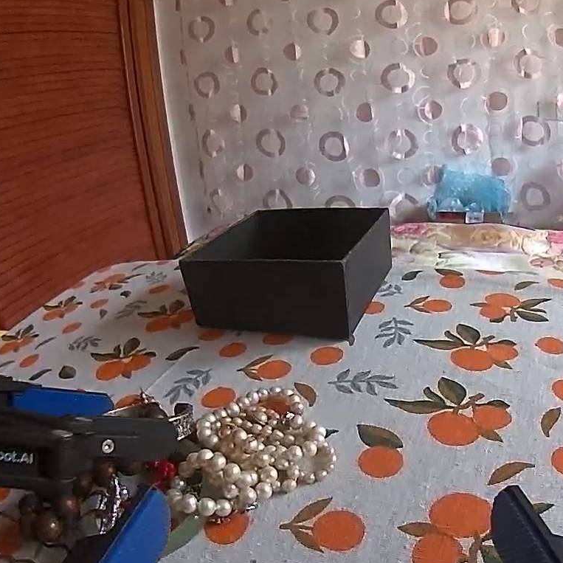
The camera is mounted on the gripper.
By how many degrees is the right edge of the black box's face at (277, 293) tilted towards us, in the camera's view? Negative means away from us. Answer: 28
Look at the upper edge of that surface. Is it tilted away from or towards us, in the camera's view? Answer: towards
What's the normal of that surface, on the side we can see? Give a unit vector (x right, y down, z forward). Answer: (-0.41, 0.41, -0.81)
